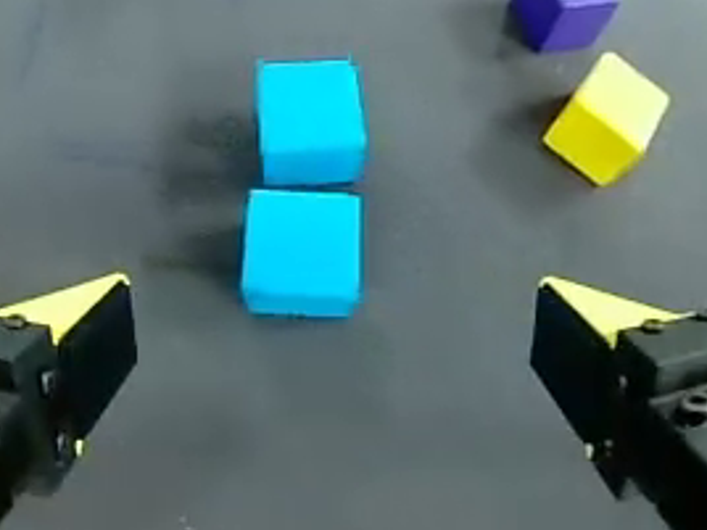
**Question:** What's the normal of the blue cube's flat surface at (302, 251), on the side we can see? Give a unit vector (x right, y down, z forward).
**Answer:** (0.09, -0.22, -0.97)

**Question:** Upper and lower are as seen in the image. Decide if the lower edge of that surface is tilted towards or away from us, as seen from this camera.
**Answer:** Towards

